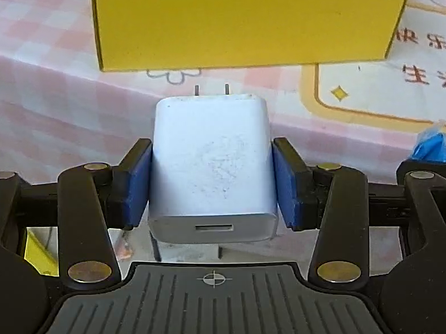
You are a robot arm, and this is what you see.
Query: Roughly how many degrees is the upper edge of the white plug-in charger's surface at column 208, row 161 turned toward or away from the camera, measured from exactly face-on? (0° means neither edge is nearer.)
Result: away by 28 degrees
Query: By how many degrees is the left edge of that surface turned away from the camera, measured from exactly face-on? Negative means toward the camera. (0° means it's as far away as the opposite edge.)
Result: 4
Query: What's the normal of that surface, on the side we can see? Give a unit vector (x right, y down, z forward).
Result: x=-0.03, y=-0.45, z=-0.89
